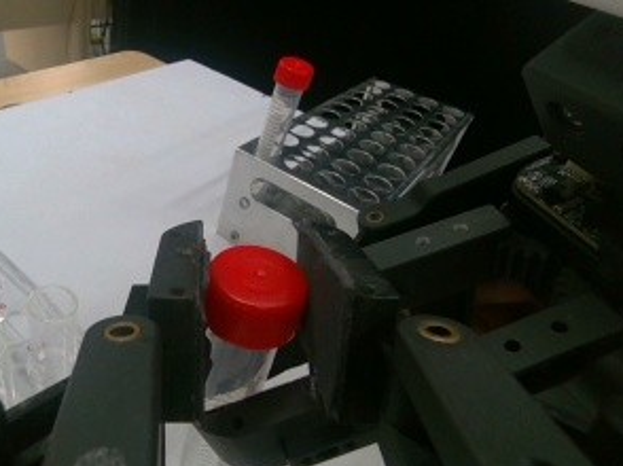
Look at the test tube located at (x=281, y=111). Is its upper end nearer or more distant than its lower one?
nearer
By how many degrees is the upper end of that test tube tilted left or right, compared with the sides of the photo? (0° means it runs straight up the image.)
18° right
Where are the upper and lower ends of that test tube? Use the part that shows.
(x=299, y=58) and (x=265, y=160)
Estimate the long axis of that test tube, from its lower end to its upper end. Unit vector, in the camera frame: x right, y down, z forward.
x=0.33, y=-0.68, z=-0.65
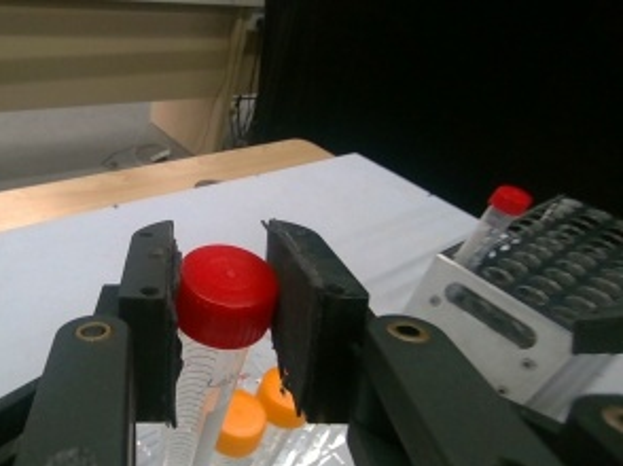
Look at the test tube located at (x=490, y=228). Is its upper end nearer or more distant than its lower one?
nearer
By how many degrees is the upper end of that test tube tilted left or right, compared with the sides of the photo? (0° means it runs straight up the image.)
36° right
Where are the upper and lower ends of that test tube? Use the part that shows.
(x=519, y=188) and (x=463, y=266)
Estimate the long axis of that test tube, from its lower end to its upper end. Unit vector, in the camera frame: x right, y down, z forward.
x=0.24, y=-0.72, z=-0.65
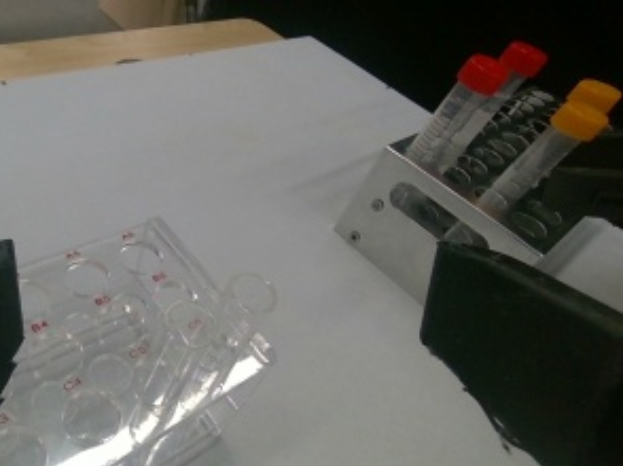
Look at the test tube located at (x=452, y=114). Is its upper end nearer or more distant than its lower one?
nearer
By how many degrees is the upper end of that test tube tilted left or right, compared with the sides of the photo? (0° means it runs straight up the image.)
39° right
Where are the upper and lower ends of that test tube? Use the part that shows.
(x=496, y=60) and (x=413, y=161)
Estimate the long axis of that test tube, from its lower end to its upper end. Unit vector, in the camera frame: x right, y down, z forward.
x=0.39, y=-0.59, z=-0.71
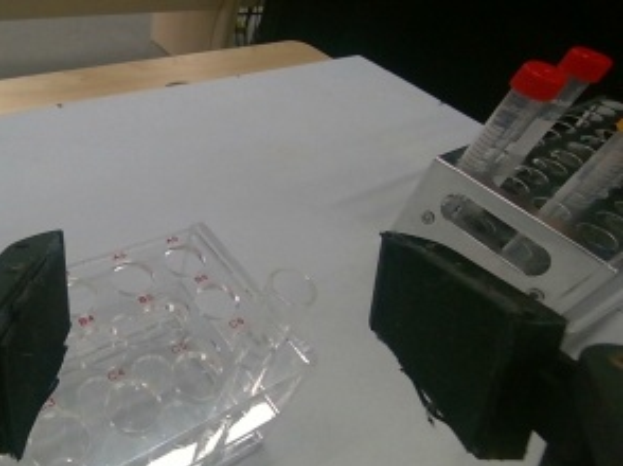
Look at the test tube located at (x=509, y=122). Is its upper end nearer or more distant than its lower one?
nearer
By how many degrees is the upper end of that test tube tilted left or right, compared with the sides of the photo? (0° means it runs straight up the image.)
38° right
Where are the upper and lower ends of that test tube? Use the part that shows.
(x=553, y=65) and (x=470, y=172)
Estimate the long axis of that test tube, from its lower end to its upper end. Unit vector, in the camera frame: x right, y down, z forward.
x=0.28, y=-0.64, z=-0.72
